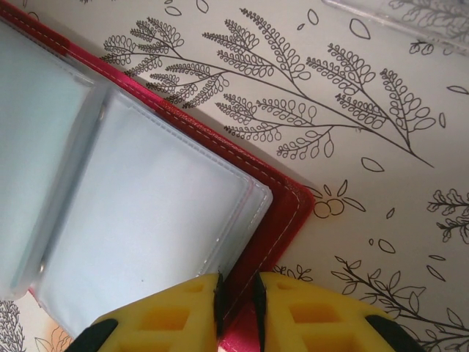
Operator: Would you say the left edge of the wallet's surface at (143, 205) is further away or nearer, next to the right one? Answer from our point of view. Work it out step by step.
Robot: Normal (right, down, forward): x=-0.32, y=0.11, z=-0.94
Result: further away
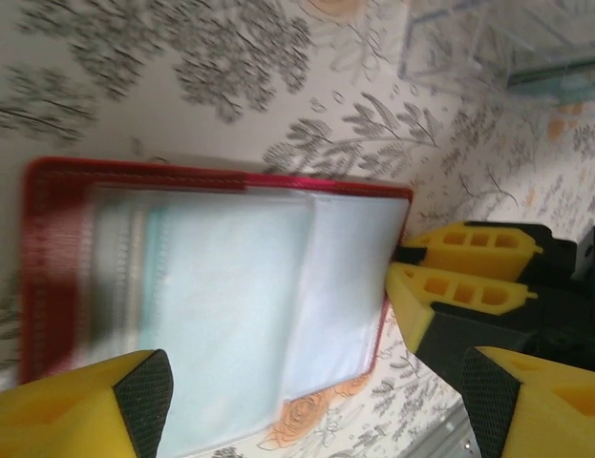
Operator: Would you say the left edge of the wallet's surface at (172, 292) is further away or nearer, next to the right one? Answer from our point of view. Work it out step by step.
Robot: Normal (right, down, forward): x=0.54, y=0.30, z=-0.79
Result: nearer
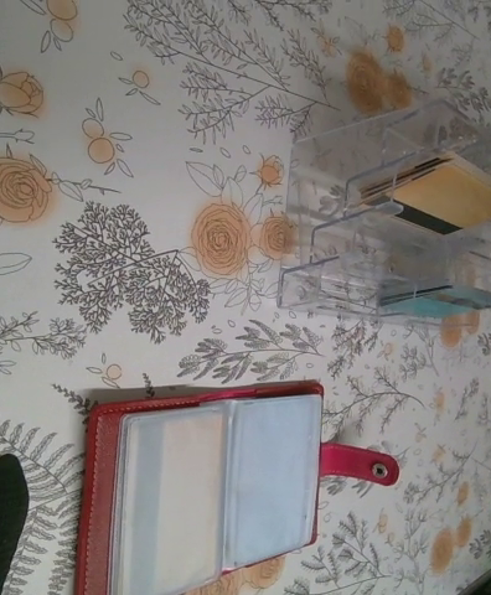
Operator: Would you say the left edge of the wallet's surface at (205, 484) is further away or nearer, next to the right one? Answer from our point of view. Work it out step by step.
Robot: Normal (right, down, forward): x=0.63, y=0.02, z=-0.78
Result: nearer
